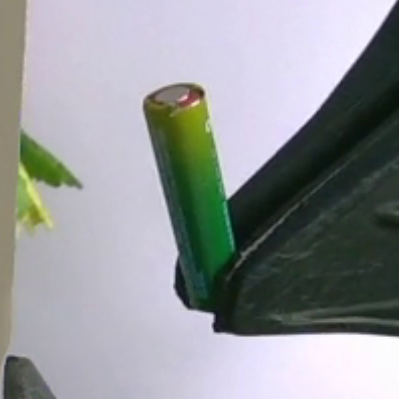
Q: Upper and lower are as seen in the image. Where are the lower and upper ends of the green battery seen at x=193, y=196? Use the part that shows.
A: x=212, y=306 and x=173, y=85
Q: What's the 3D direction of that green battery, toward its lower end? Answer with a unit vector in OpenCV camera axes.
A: (0.15, 0.85, 0.50)
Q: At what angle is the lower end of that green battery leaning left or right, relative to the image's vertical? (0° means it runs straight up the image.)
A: right by 10 degrees
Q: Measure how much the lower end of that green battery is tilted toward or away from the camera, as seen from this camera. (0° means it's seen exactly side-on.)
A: away by 30 degrees
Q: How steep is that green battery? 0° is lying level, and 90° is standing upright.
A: 1 degree
